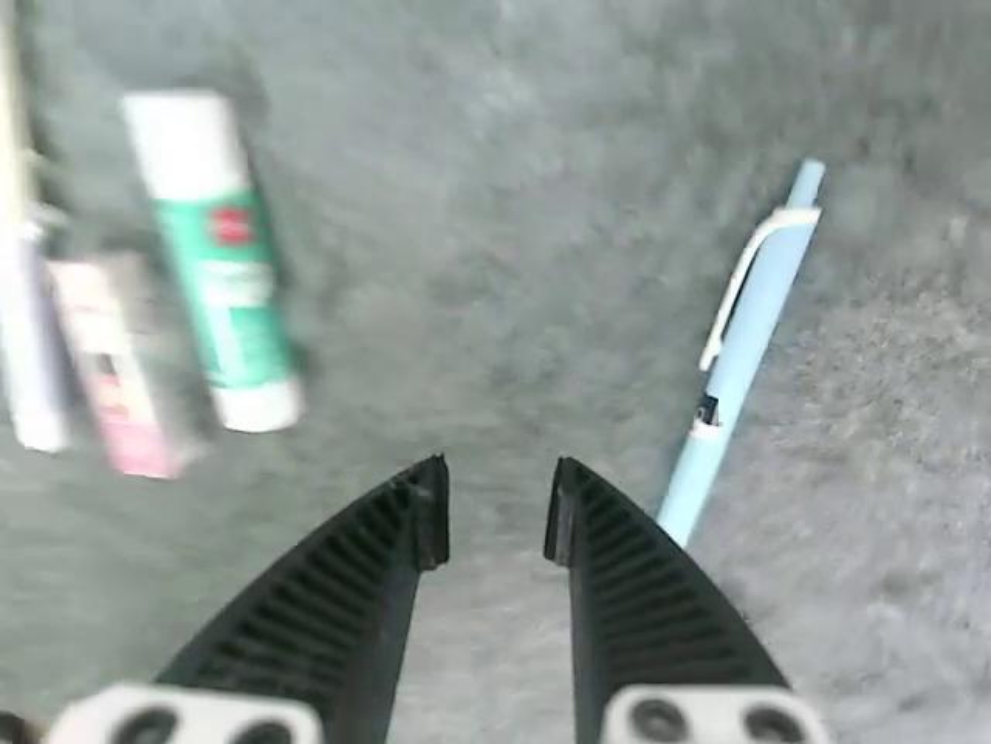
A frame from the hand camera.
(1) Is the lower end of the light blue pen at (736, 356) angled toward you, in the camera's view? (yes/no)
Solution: No.
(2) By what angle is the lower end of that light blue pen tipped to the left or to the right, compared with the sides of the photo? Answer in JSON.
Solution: {"direction": "left", "degrees": 20}
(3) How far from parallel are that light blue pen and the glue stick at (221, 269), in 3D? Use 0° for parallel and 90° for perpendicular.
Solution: 18°.
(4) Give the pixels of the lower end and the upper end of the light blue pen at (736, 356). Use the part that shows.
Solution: (670, 542) and (808, 157)
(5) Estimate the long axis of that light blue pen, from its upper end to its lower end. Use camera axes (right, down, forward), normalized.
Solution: x=-0.18, y=0.89, z=0.41
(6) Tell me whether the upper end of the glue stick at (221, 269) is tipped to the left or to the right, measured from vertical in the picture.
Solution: Left.
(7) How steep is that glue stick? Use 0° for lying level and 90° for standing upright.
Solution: 1°.
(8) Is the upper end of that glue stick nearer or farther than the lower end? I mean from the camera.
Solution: Nearer.
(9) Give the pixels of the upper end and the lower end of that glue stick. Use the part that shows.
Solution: (169, 86) and (268, 433)
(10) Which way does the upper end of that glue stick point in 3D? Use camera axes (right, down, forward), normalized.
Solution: x=-0.13, y=-0.92, z=-0.37
